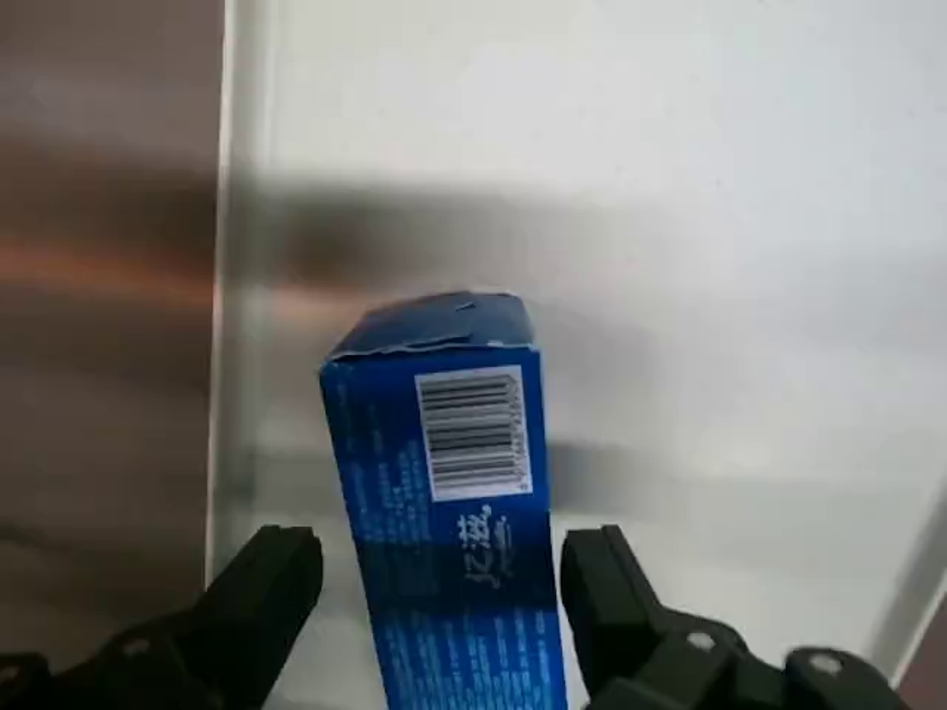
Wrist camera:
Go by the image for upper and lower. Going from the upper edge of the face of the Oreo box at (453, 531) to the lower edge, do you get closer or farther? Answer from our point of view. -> Farther
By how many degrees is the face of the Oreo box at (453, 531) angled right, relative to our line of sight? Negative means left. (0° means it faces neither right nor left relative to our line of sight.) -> -6
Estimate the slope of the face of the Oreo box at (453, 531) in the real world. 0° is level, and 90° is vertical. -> 1 degree
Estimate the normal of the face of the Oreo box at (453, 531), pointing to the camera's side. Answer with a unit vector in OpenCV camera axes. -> [-0.06, 0.29, -0.96]
